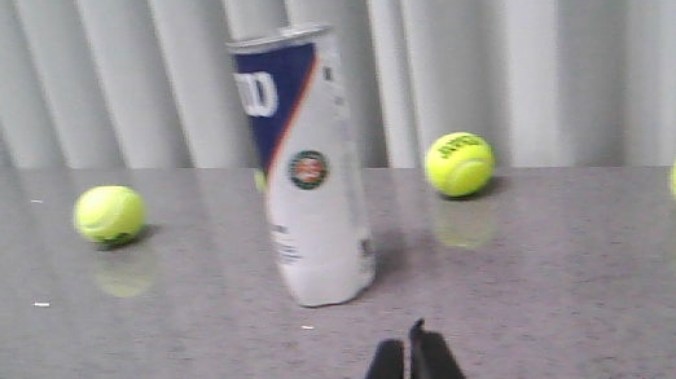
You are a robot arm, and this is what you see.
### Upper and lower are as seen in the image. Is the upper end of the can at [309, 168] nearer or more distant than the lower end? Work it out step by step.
Ends: upper [283, 27]; lower [333, 303]
Axis, lower to upper (right, down, forward): [-0.14, -0.91, -0.39]
Result: nearer

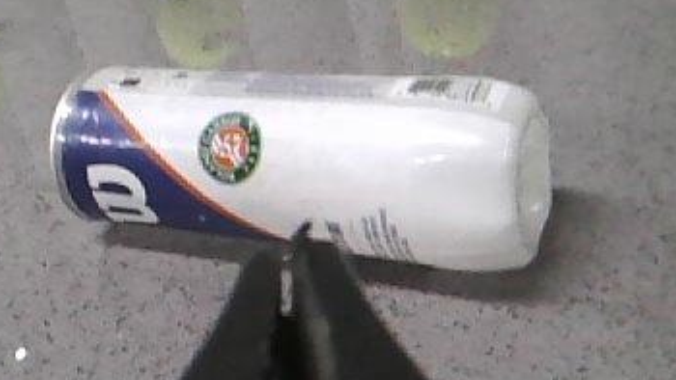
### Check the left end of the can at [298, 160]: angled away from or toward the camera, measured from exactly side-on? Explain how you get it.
Ends: left [50, 134]; right [552, 187]
Axis, right to left (right, down, forward): [-0.92, -0.10, 0.38]
Result: away

